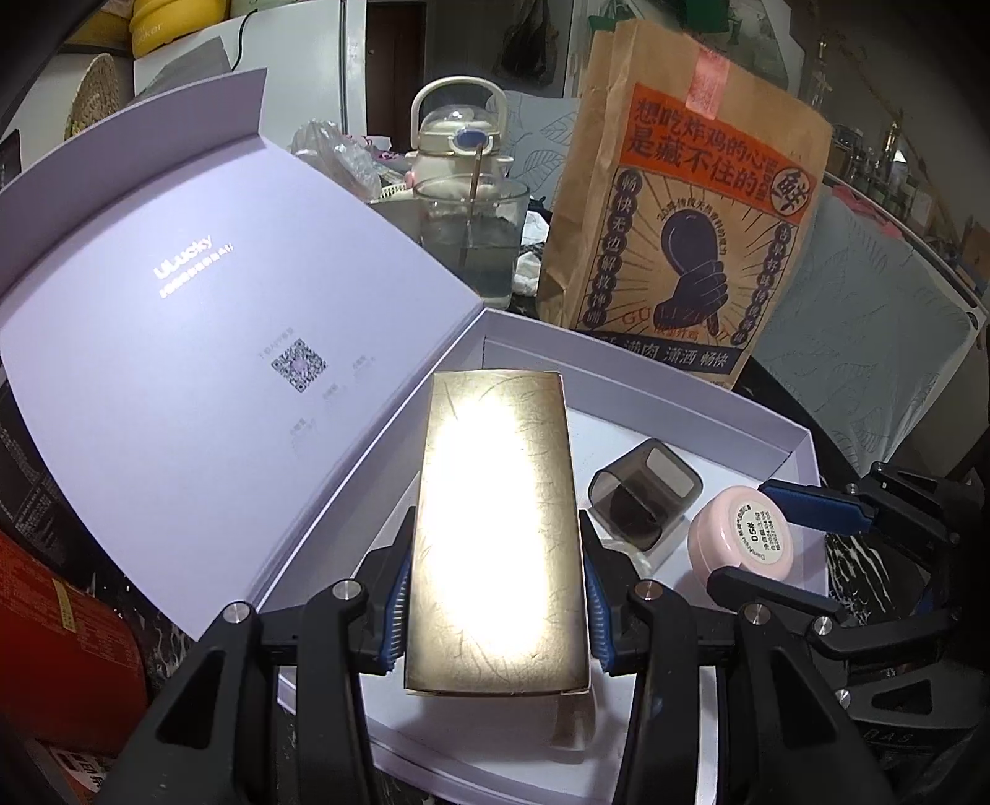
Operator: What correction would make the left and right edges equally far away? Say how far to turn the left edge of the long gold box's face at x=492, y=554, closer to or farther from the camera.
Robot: turn it closer to the camera by 1°
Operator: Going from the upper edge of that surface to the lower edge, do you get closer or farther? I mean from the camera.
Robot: closer
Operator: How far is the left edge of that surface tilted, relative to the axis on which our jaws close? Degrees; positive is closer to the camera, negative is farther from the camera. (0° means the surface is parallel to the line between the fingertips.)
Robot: -1
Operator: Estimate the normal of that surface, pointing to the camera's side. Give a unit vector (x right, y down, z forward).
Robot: x=-0.01, y=-0.61, z=-0.79
